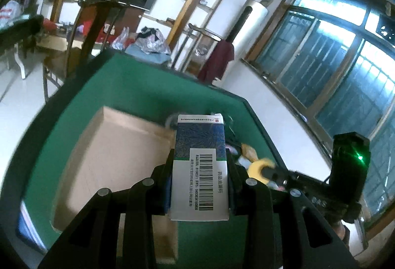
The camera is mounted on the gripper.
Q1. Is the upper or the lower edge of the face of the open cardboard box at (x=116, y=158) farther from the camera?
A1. upper

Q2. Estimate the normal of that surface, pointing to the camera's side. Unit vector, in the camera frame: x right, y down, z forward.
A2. x=0.45, y=-0.65, z=-0.61

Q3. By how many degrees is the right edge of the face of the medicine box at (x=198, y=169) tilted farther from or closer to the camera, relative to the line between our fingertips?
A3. 2° closer

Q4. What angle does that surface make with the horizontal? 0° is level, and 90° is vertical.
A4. 32°

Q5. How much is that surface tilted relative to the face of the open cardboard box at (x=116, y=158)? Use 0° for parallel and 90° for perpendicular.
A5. 32°

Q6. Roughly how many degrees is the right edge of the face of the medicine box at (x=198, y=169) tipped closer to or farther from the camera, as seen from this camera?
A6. 2° closer

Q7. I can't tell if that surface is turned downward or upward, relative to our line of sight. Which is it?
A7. up

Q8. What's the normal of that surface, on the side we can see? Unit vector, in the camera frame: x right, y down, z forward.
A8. x=-0.03, y=-0.53, z=-0.84

